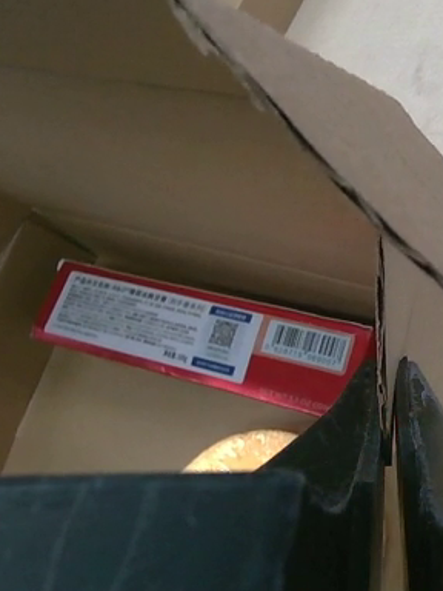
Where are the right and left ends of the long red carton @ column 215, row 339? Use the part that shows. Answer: column 366, row 379 and column 44, row 294
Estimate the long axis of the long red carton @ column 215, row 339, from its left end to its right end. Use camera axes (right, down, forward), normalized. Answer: [0.85, 0.21, -0.49]
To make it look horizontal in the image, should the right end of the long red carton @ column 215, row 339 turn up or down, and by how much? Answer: Turn it 15° up.
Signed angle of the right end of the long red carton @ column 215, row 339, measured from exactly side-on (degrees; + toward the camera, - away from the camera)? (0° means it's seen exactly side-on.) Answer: 31
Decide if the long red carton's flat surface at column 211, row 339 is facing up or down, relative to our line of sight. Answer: Up.
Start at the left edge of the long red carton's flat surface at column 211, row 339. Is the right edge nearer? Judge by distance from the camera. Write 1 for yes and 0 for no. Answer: 1
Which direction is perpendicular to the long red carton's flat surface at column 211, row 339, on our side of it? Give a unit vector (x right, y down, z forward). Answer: [-0.42, -0.29, -0.86]
